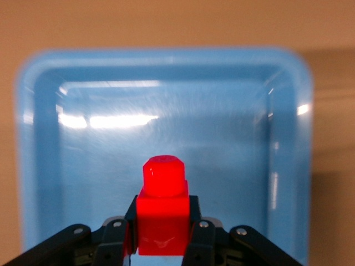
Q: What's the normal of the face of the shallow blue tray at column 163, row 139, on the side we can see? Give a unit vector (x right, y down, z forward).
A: (-0.02, 0.04, -1.00)
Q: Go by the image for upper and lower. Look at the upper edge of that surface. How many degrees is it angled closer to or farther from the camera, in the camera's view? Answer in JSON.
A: {"direction": "closer", "degrees": 4}
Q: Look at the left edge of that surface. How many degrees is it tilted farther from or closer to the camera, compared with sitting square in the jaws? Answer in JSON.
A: {"direction": "farther", "degrees": 1}
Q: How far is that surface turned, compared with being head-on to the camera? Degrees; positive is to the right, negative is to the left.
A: -5
